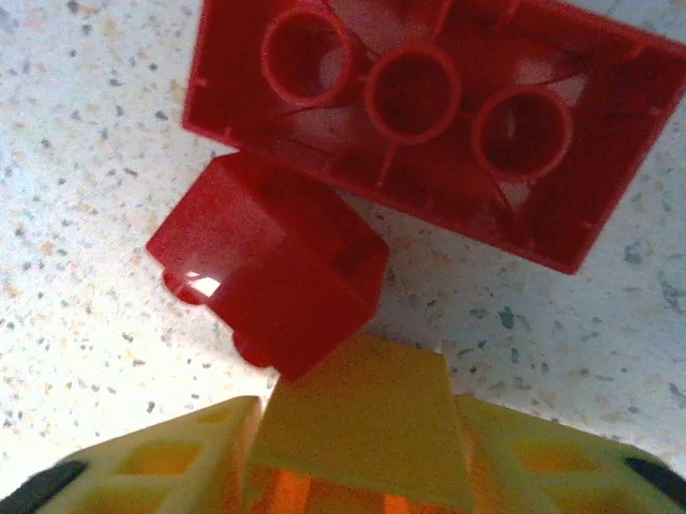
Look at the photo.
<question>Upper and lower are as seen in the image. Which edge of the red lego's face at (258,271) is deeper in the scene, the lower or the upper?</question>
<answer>lower</answer>
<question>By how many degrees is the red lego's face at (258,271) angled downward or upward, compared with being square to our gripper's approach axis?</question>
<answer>12° up</answer>
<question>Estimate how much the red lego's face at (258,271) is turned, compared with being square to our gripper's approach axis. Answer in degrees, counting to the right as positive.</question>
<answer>-5</answer>
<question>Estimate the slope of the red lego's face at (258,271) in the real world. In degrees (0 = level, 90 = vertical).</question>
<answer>7°</answer>
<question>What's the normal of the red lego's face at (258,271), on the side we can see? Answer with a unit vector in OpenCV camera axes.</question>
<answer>x=-0.09, y=0.24, z=-0.97</answer>
